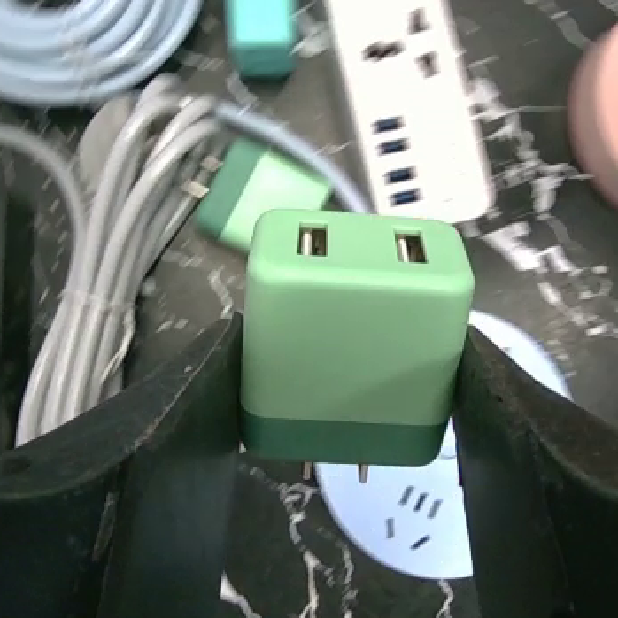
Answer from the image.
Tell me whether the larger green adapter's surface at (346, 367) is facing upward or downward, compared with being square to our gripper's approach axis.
Up.

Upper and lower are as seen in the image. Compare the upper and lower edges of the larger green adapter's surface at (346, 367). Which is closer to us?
Upper.

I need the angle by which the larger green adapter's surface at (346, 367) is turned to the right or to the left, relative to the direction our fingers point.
Right by 3 degrees.

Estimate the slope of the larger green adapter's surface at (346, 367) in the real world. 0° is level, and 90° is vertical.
35 degrees.

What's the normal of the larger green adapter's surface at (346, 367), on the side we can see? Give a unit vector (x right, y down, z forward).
[-0.01, 0.56, -0.83]

